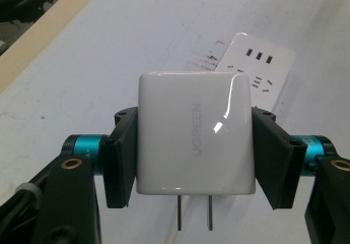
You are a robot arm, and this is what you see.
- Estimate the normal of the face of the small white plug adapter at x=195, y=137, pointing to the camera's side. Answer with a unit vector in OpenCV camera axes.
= [-0.07, -0.06, -1.00]
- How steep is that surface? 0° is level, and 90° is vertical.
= 21°.
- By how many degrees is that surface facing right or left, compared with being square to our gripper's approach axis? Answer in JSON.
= {"direction": "left", "degrees": 5}
